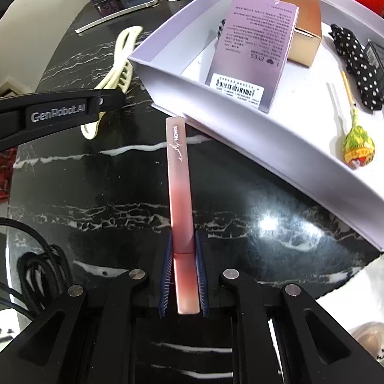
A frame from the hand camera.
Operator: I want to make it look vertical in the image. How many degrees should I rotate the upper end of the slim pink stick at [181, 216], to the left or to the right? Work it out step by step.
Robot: Ends: upper [175, 117]; lower [188, 314]
Result: turn it 4 deg to the right
